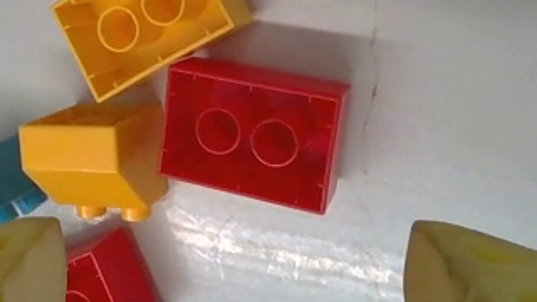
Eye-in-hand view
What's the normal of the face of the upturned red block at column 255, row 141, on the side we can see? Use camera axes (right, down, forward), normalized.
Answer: x=-0.27, y=0.23, z=-0.94
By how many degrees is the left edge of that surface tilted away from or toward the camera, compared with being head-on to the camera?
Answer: 17° away from the camera
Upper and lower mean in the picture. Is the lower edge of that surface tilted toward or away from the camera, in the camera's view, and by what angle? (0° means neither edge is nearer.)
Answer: 13° away from the camera
